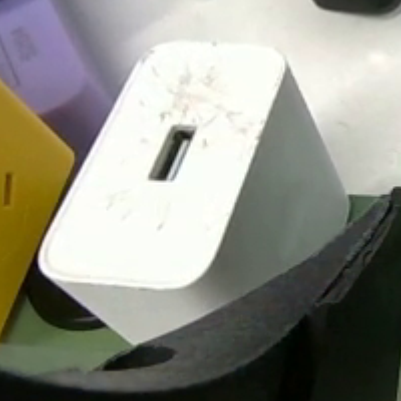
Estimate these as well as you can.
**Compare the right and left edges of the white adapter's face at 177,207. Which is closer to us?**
right

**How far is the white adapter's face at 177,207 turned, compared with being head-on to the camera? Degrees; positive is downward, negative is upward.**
-33

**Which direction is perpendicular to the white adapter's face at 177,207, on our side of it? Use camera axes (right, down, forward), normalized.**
(-0.35, -0.51, -0.78)

